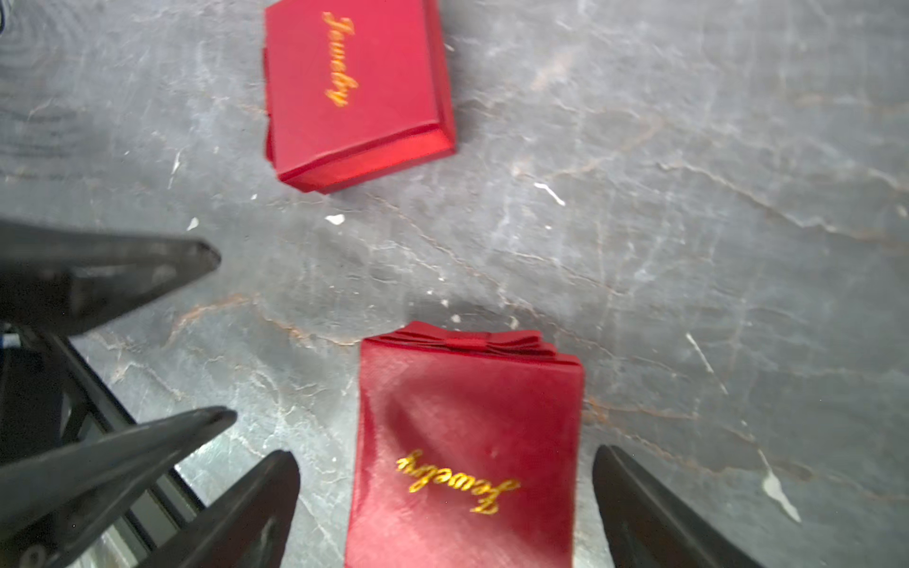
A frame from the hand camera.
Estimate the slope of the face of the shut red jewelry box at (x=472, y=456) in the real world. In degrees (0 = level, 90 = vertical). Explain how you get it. Normal (right, down, forward): [-0.26, -0.06, -0.96]
Up: [-0.29, -0.06, -0.96]
Result: 1°
